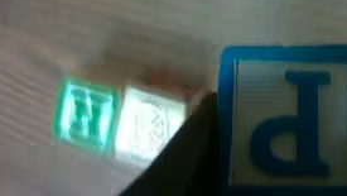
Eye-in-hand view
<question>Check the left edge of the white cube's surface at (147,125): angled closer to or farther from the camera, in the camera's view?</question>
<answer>farther</answer>
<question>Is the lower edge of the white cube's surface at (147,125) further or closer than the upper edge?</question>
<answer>further</answer>
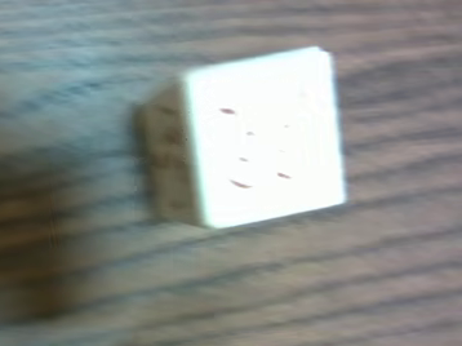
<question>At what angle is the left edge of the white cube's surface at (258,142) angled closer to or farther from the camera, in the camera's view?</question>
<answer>closer by 30°</answer>
